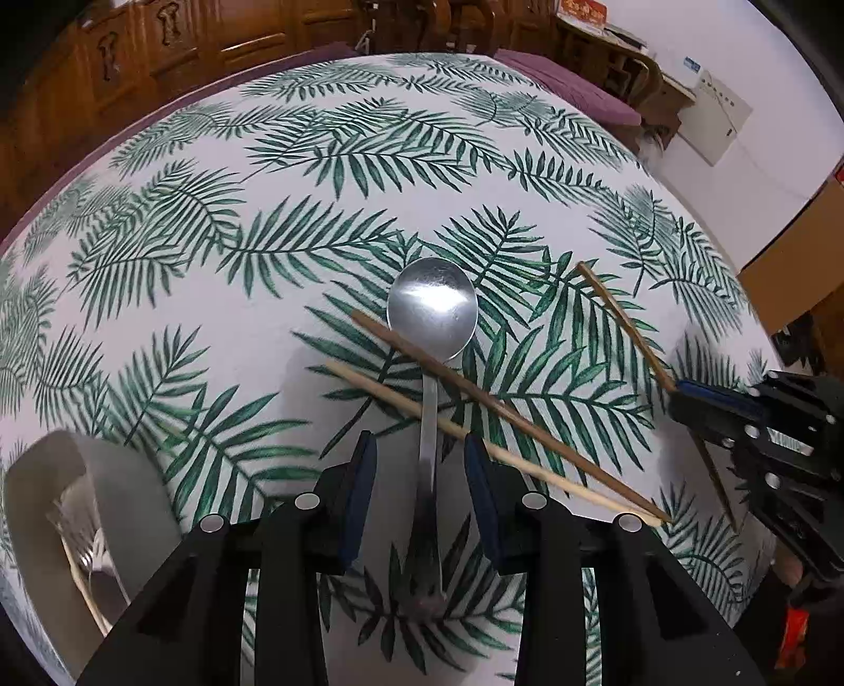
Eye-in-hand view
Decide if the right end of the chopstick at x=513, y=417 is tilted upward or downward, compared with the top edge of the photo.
downward
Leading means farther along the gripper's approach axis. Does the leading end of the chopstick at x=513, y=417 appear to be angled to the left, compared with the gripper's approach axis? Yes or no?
yes
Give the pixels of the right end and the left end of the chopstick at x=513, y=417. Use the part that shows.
x=670, y=521 and x=352, y=311
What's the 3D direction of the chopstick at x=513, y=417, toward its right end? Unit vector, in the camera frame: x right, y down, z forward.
(0.83, 0.54, -0.13)
